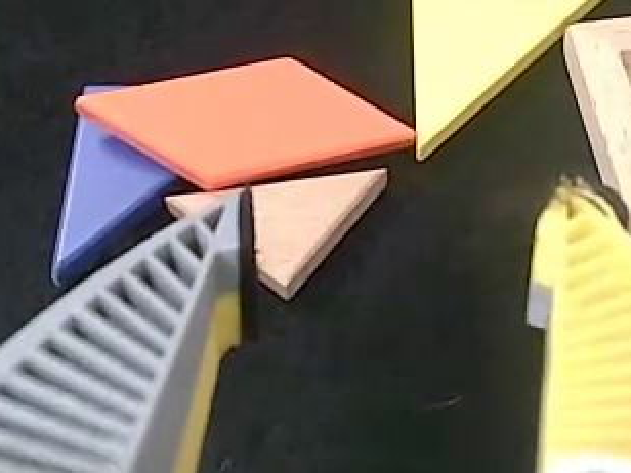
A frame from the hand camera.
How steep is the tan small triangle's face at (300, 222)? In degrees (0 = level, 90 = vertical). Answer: 3 degrees.
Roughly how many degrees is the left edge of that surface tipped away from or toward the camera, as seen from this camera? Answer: Away from the camera by 3 degrees.
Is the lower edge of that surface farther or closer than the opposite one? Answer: Closer.
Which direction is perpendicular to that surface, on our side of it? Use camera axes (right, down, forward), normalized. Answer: (-0.03, -0.38, -0.92)
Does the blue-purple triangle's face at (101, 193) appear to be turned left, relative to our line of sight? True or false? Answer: True.
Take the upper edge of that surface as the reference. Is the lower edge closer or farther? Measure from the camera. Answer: Closer.
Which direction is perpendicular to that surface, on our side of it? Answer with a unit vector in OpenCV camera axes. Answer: (-0.08, -0.36, -0.93)
